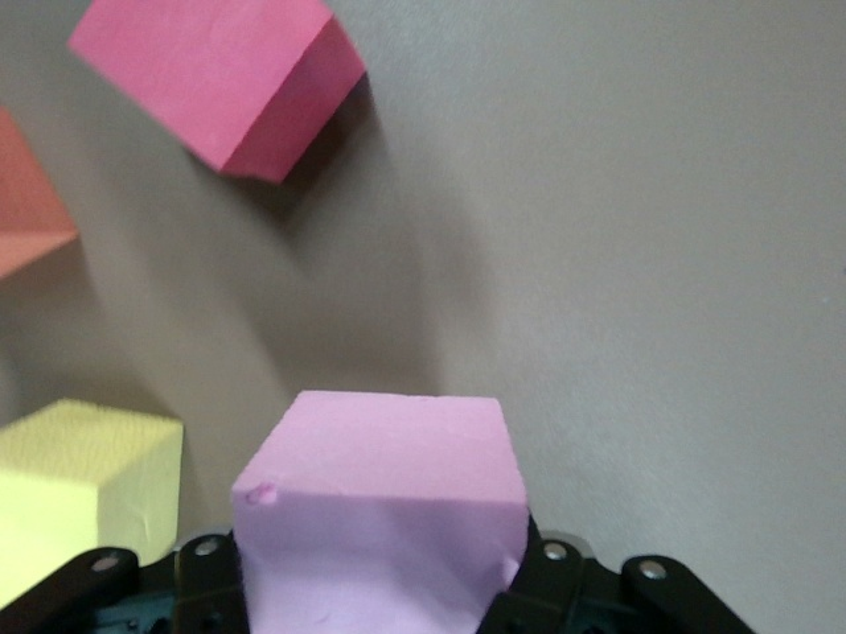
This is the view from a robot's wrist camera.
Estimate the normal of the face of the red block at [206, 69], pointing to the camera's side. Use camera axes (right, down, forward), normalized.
[-0.05, 0.19, -0.98]
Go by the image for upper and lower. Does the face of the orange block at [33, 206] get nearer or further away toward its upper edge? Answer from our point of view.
further away
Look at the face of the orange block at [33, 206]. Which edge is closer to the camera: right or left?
the left edge
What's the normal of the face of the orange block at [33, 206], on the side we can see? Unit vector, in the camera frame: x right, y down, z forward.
[0.90, -0.42, -0.12]
